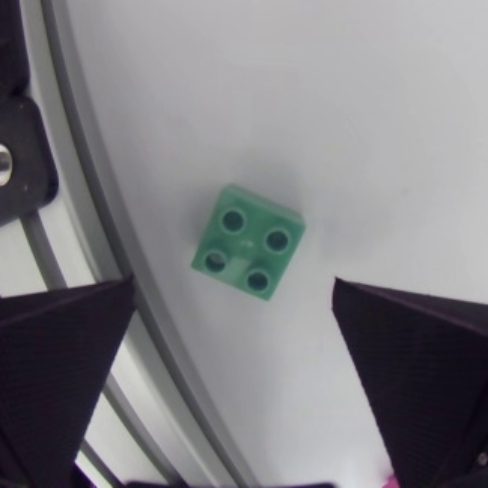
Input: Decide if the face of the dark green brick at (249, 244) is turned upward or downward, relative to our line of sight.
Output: Down
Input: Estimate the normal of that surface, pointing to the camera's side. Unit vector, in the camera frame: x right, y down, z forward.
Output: x=-0.05, y=0.25, z=-0.97
